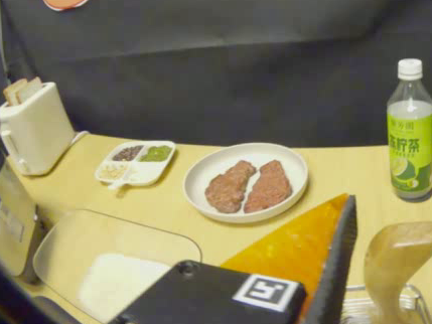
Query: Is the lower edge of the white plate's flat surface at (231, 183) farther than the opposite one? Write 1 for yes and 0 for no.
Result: 0
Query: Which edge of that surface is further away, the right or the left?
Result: left
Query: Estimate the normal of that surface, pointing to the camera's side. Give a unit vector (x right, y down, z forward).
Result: (-0.29, -0.81, -0.52)
